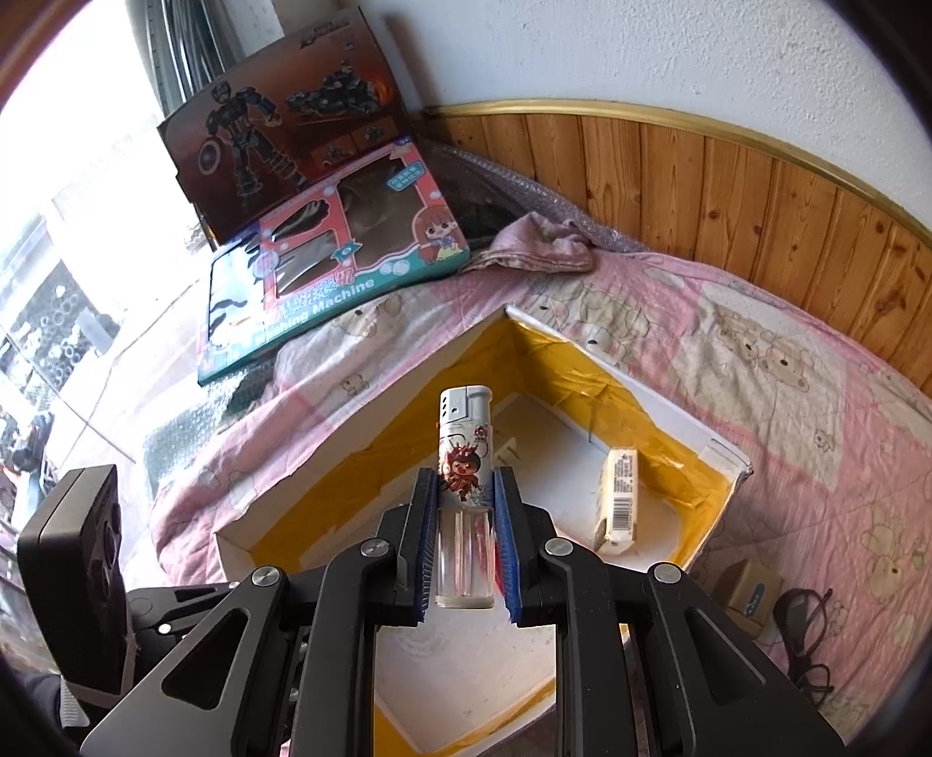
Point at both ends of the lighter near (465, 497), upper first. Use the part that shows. (465, 385) and (466, 608)
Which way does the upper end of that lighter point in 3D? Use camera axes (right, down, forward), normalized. (0.00, -0.83, 0.56)
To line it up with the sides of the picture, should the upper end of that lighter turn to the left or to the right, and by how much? 0 deg
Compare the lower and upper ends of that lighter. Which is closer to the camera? Lower
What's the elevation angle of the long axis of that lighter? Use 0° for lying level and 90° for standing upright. 6 deg
